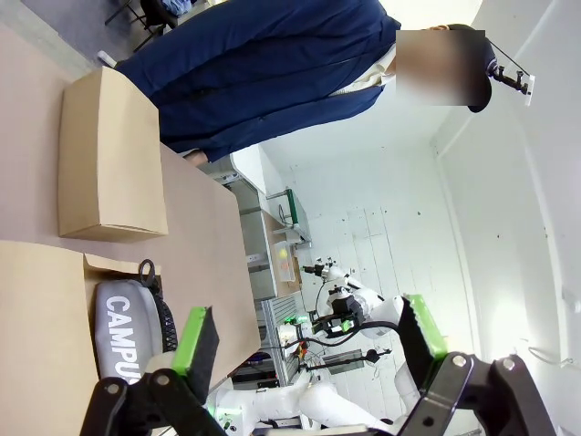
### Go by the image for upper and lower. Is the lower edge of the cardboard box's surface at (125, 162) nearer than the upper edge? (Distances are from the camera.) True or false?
true

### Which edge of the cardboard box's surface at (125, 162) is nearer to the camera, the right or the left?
left

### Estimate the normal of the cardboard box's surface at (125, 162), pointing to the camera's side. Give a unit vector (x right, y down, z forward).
[0.97, -0.20, -0.17]

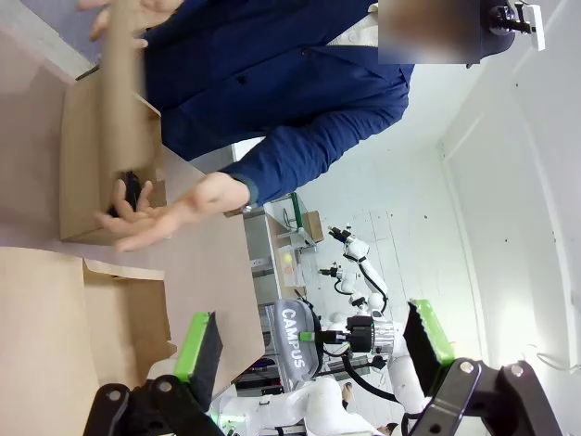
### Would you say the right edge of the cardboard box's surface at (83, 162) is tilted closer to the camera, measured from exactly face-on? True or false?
true

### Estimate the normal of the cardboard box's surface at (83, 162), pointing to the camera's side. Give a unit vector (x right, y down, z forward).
[-0.20, -0.11, -0.97]

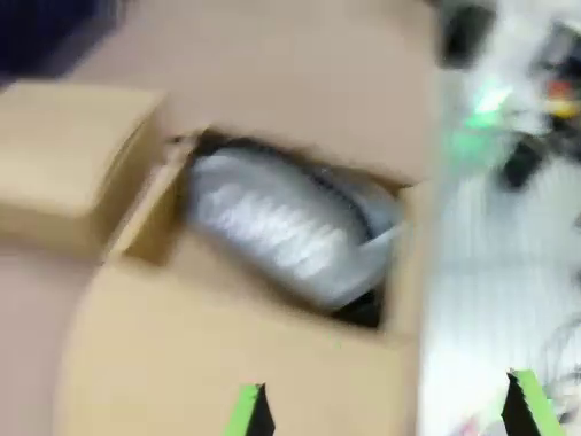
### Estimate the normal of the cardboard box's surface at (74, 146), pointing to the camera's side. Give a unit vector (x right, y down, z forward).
[0.09, -0.57, -0.82]

